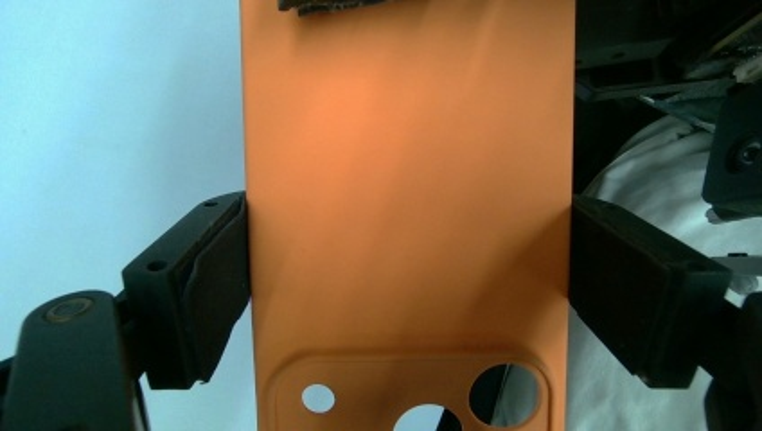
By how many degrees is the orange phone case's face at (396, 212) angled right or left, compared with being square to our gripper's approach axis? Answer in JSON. {"direction": "left", "degrees": 1}
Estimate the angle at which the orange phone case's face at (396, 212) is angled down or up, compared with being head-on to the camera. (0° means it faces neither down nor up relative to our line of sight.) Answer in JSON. {"direction": "down", "degrees": 4}
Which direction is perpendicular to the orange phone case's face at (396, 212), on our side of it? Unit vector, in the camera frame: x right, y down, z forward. x=-0.02, y=0.07, z=-1.00
